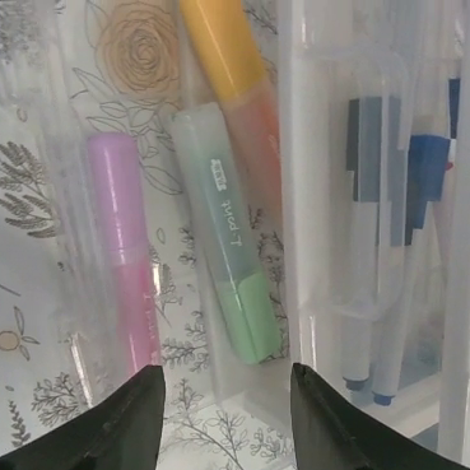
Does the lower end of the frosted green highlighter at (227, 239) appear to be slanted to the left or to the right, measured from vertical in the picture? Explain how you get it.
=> Ends: lower (260, 362); upper (191, 108)
Result: To the right
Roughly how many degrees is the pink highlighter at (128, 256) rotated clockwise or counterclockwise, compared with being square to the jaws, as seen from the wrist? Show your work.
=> Ends: upper (109, 133); lower (146, 372)
Axis, lower to upper (right, down, forward): (-0.08, -0.97, -0.22)
Fingers: (0.00, -0.66, 0.75)
Result: 5° counterclockwise
